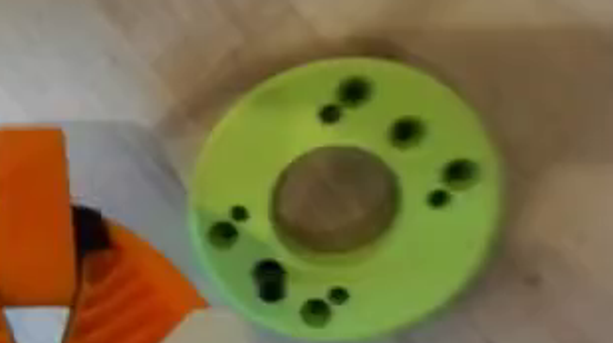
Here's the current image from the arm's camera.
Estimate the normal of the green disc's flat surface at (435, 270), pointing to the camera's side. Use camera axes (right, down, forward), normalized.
(-0.01, 0.10, -0.99)
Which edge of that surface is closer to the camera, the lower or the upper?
upper
